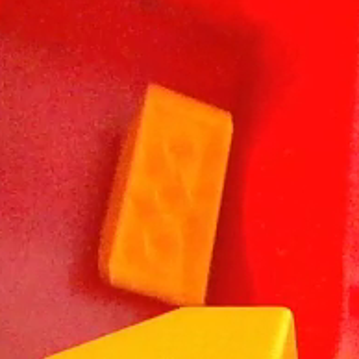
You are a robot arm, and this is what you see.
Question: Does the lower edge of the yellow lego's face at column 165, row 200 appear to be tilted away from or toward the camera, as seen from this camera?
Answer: toward

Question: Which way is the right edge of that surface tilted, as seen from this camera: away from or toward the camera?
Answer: away

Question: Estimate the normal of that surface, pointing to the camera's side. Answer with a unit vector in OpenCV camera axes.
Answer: (0.38, -0.26, -0.89)

